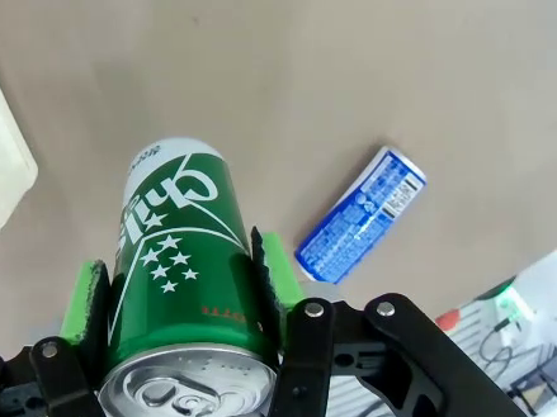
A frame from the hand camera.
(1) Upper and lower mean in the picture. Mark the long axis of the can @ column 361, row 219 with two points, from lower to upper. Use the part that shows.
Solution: column 310, row 276 and column 409, row 159
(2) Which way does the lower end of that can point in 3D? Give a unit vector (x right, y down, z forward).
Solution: [-0.64, 0.75, 0.16]
